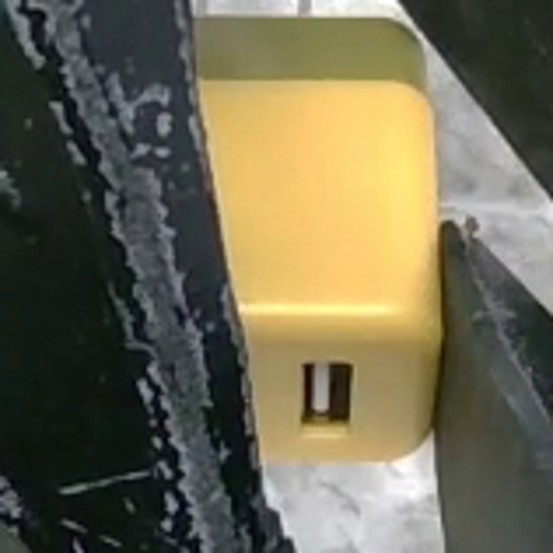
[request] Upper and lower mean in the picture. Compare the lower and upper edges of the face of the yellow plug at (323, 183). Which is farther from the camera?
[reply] Upper
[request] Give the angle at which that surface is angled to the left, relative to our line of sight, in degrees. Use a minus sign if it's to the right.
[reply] -4
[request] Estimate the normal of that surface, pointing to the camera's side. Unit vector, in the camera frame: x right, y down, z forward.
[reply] (0.03, -0.50, -0.87)
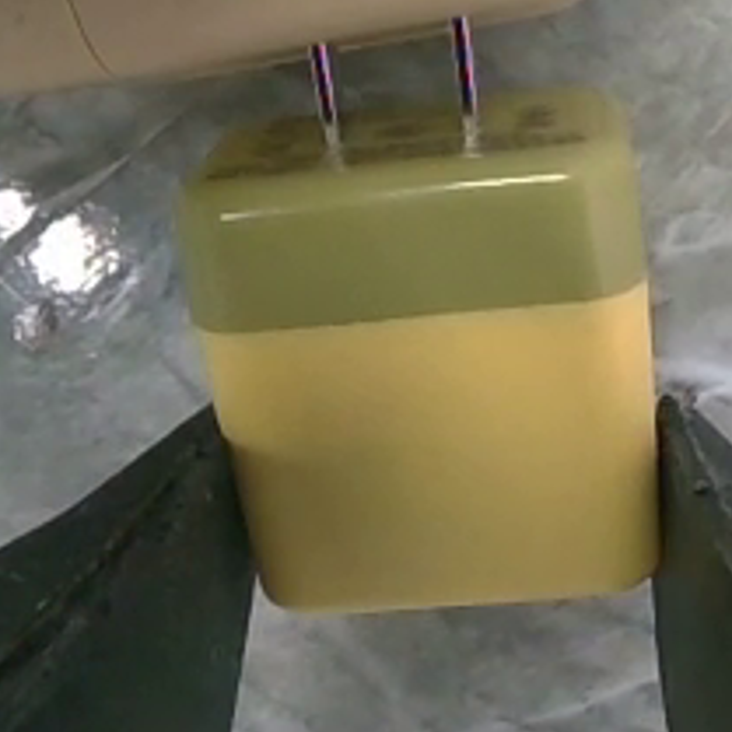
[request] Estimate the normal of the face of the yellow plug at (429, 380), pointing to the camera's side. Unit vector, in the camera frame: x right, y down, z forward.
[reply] (-0.15, 0.28, -0.95)
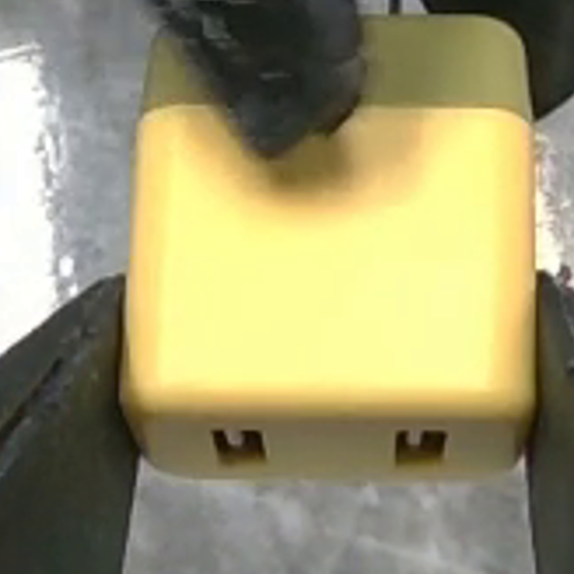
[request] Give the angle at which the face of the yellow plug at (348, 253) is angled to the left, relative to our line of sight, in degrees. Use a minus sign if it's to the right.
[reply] 2
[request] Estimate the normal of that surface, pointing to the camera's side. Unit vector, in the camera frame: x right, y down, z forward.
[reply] (-0.07, -0.37, -0.93)
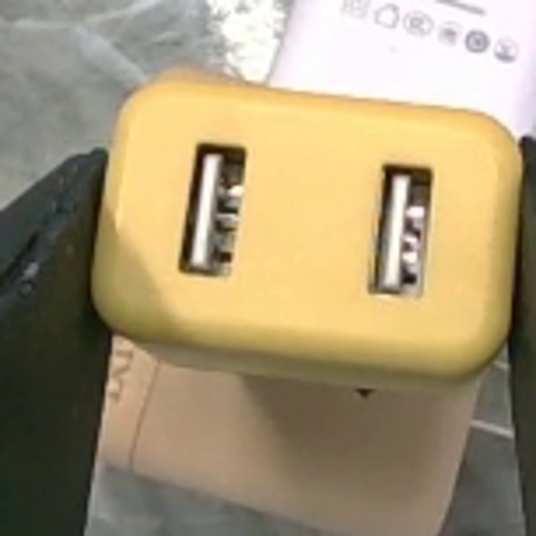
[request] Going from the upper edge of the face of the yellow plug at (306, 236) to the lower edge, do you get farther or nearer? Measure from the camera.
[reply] Nearer
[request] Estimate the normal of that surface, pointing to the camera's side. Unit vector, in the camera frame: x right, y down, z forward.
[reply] (-0.09, -0.12, -0.99)
